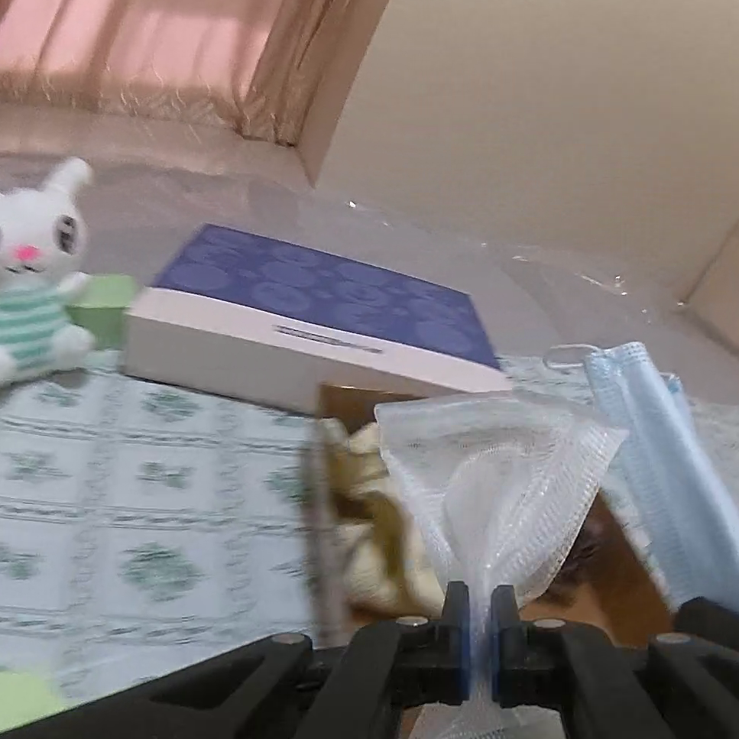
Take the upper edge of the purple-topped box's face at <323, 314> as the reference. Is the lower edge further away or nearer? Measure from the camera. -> nearer
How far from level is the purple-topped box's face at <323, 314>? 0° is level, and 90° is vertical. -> 0 deg
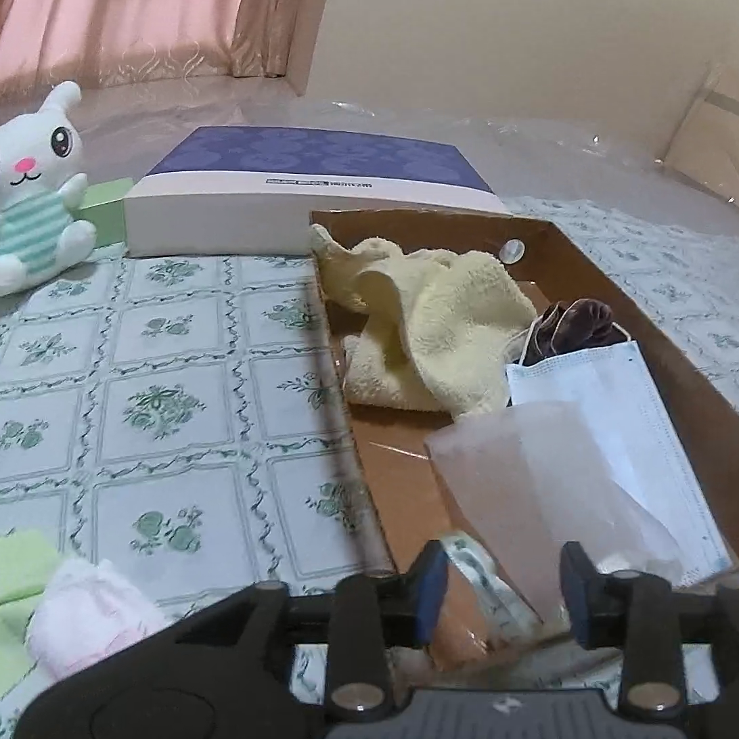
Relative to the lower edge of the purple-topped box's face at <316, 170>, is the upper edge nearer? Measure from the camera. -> no
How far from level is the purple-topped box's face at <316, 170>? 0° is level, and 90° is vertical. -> 0 deg
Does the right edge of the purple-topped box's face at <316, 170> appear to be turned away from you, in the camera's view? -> yes
